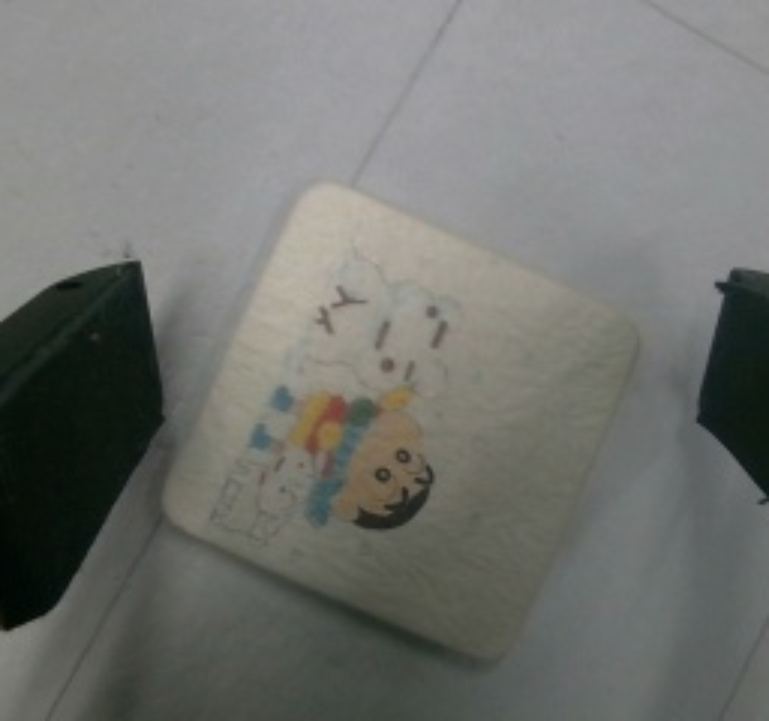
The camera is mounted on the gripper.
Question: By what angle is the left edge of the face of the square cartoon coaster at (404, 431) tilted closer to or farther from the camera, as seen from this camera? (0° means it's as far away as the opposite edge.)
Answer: 4° closer to the camera

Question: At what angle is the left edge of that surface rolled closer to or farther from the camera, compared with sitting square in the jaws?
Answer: 3° closer to the camera

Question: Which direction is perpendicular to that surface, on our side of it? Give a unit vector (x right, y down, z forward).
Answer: [0.05, -0.01, -1.00]

